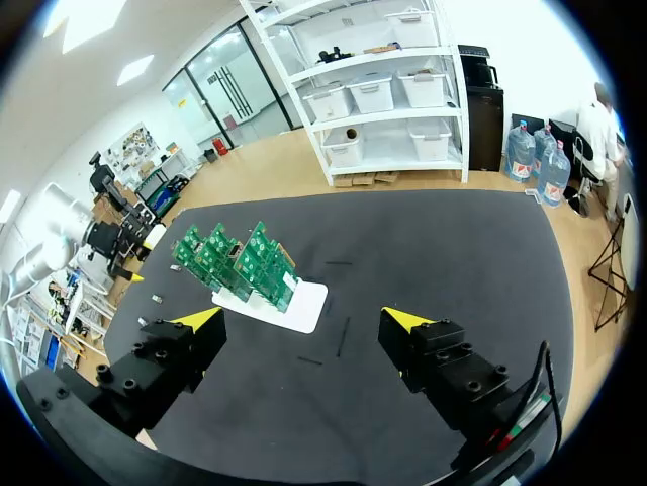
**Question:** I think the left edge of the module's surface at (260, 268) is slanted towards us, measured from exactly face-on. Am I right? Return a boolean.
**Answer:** True

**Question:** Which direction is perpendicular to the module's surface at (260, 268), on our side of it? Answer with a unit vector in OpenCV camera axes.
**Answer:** [0.90, 0.06, -0.42]

